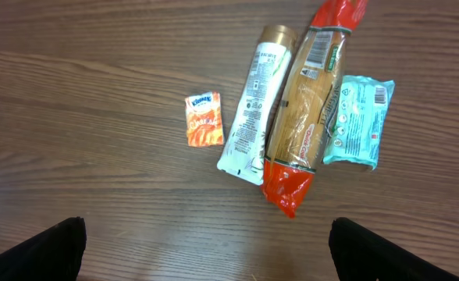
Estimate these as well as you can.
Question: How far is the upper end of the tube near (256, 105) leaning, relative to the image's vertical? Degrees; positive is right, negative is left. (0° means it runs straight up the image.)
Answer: 17

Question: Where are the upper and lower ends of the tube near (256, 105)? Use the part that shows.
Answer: (280, 25) and (234, 177)

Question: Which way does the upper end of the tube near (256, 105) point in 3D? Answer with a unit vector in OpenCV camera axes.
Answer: (0.28, -0.95, -0.14)

